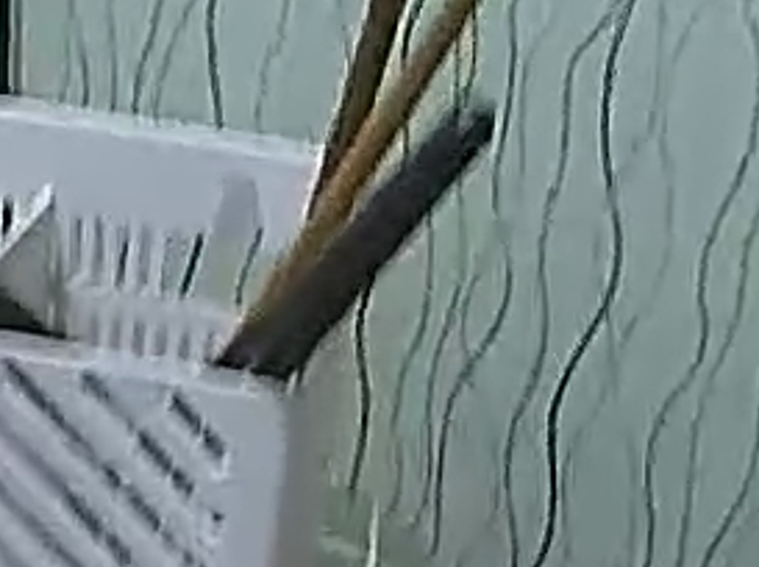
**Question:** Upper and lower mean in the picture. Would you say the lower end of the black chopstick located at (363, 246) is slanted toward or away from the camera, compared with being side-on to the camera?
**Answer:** away from the camera

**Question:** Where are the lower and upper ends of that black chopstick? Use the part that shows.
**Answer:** (241, 386) and (485, 104)

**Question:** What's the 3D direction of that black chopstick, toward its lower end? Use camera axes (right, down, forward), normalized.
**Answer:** (-0.43, 0.47, 0.77)

